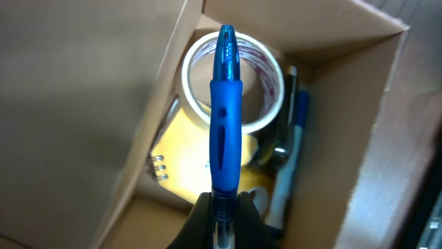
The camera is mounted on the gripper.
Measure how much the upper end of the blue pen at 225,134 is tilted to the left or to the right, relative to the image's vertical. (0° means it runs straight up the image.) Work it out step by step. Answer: Ends: upper 228,25; lower 223,248
Result: 1° right
